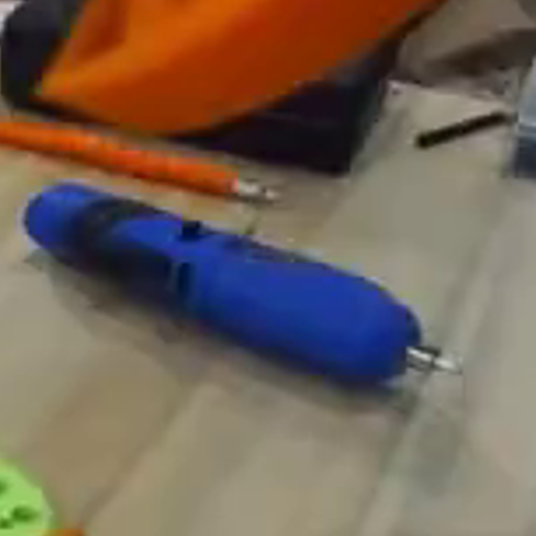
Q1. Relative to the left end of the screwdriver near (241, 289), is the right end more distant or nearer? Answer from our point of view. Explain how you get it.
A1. Ends: right (457, 375); left (28, 205)
Axis, left to right (right, down, forward): [0.84, 0.33, -0.44]
Result: nearer

